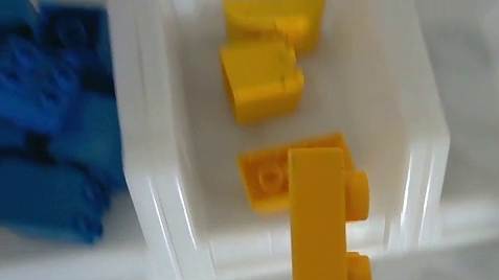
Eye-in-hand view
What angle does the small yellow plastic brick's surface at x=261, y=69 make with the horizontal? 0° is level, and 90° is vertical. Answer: 1 degree.
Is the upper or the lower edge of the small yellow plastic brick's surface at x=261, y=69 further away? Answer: The upper edge.
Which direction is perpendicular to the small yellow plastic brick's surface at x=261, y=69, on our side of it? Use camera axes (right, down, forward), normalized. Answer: x=-0.01, y=-0.44, z=-0.90
